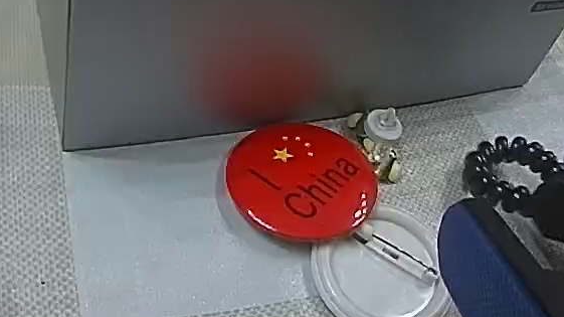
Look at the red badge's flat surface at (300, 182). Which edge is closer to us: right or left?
left

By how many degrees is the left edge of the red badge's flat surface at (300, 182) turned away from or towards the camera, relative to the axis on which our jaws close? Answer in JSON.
{"direction": "towards", "degrees": 1}

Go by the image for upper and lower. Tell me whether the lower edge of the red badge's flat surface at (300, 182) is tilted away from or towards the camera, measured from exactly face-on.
towards

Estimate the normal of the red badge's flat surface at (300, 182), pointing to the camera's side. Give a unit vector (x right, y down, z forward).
x=0.16, y=-0.65, z=-0.74

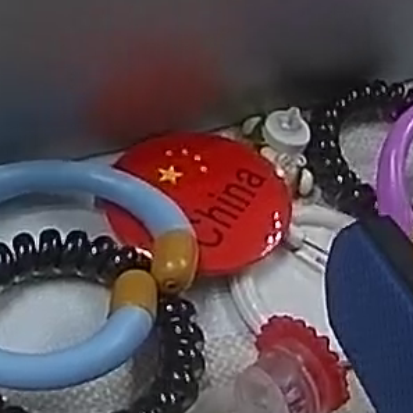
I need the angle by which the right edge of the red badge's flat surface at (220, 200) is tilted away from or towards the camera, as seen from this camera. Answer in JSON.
{"direction": "away", "degrees": 11}

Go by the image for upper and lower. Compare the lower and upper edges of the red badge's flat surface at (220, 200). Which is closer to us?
lower

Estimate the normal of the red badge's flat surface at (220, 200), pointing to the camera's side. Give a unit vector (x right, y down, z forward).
x=0.14, y=-0.66, z=-0.74

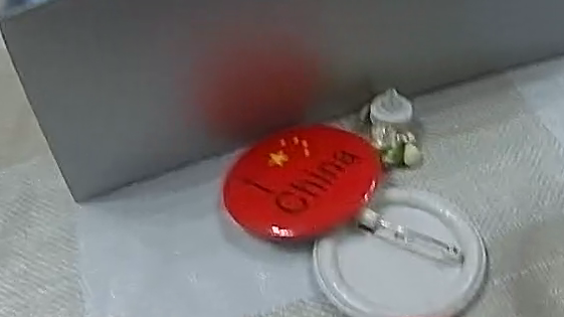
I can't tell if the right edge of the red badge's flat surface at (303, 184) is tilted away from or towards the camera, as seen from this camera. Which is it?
towards

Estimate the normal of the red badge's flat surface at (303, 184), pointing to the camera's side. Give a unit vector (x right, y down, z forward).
x=-0.20, y=-0.72, z=-0.66

